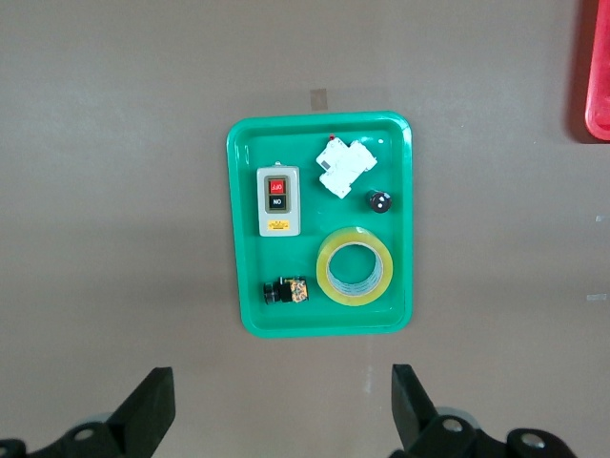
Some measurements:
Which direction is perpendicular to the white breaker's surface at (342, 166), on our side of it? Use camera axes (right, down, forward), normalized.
[-0.03, 0.17, -0.98]
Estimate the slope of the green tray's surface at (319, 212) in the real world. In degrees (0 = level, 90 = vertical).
0 degrees
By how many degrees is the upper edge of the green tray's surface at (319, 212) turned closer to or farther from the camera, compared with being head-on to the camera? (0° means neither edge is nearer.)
8 degrees closer to the camera
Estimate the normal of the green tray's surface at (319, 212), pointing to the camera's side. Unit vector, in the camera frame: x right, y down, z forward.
[-0.02, 0.18, -0.98]
